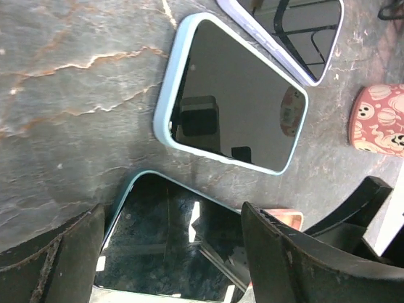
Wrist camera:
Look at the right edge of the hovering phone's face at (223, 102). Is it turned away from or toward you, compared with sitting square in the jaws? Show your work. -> Normal (right, down, forward): x=0.71, y=0.20, z=-0.67
Line between the fingertips: x=1.00, y=0.00, z=0.09
Result: away from me
